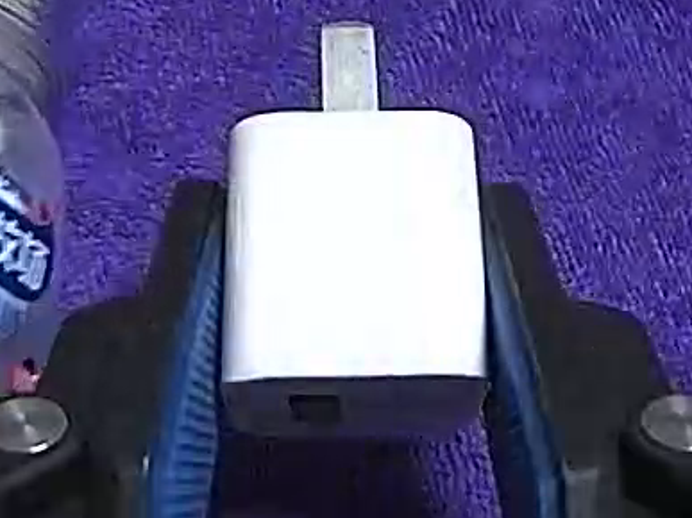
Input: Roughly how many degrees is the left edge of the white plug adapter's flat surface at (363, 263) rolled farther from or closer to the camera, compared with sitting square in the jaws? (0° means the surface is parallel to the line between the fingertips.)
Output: 0°
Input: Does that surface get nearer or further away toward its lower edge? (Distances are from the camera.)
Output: nearer
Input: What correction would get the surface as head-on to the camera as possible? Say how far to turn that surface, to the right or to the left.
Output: turn it 2° left
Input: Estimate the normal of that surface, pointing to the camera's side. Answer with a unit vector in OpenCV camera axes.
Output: x=0.01, y=-0.32, z=-0.95
